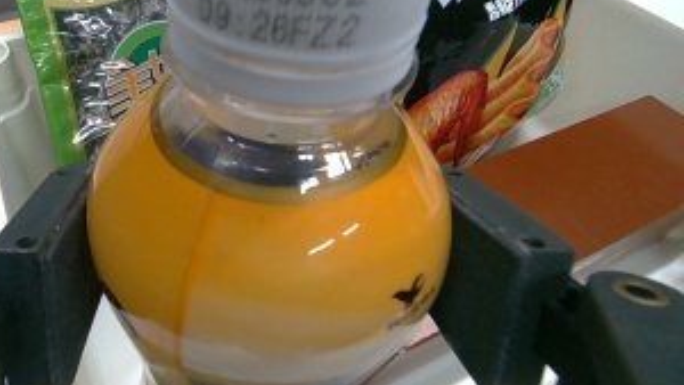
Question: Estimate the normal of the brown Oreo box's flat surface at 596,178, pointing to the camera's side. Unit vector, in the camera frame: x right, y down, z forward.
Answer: [0.24, -0.61, -0.76]

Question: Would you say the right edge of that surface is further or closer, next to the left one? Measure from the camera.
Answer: Further

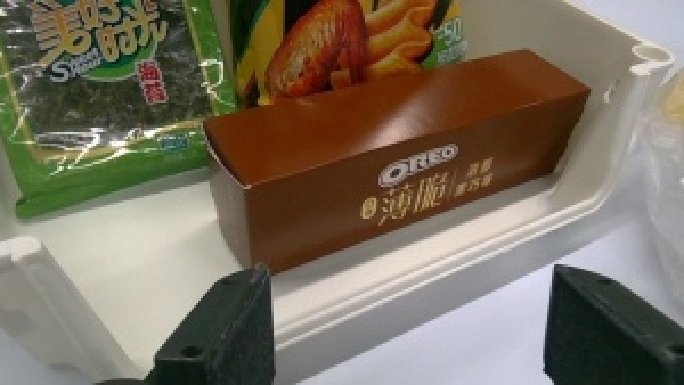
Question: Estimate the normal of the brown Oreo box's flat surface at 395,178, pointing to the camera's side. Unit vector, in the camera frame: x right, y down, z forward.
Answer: [0.49, 0.57, -0.67]

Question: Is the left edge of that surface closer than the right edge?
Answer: Yes

